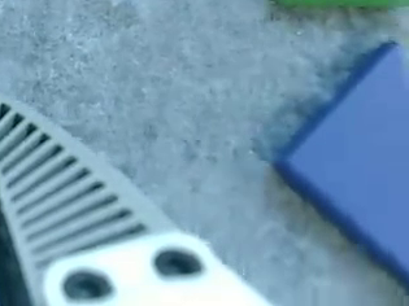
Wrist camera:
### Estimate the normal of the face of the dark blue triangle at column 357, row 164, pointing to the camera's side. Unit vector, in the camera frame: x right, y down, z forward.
x=0.26, y=-0.11, z=-0.96

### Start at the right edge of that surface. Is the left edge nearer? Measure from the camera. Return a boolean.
True

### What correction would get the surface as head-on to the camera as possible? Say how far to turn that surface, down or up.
Turn it 7 degrees down

